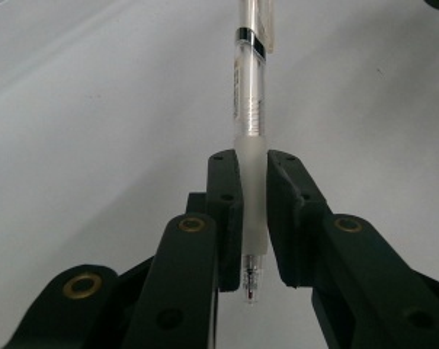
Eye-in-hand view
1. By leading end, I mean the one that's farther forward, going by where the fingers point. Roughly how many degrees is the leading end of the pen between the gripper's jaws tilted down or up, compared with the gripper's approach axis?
Up by 73 deg
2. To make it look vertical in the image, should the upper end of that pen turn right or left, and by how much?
Turn it right by 2 deg
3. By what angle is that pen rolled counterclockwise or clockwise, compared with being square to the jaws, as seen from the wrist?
Counterclockwise by 2 deg
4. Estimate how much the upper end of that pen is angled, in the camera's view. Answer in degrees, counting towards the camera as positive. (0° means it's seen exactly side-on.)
-4
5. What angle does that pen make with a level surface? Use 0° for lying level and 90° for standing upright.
15 deg
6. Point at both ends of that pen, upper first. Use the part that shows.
(247, 0) and (256, 303)
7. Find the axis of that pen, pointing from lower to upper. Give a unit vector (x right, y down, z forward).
x=-0.03, y=-1.00, z=0.00
